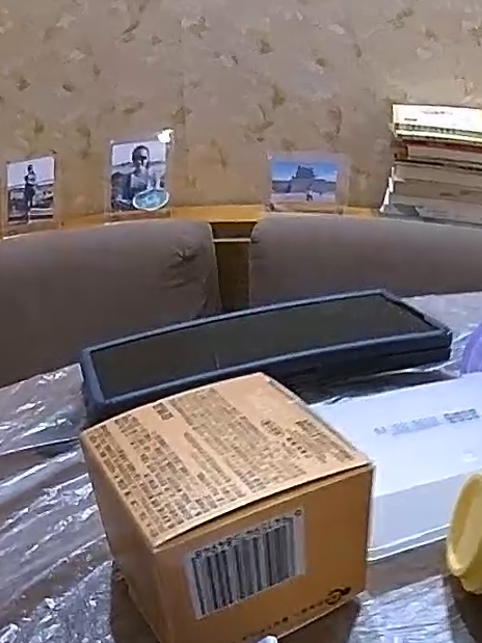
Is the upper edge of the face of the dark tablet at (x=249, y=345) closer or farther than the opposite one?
farther
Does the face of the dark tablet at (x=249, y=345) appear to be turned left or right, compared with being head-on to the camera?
left
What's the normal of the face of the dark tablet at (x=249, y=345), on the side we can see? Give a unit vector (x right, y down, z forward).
(-0.08, -0.93, -0.36)
